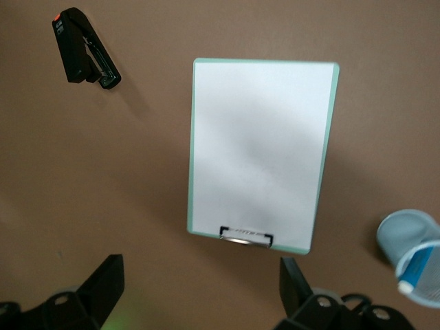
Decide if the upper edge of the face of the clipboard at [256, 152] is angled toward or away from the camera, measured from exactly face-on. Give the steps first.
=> Normal (right, down, forward): x=-0.26, y=0.21, z=-0.94
Result: Toward.
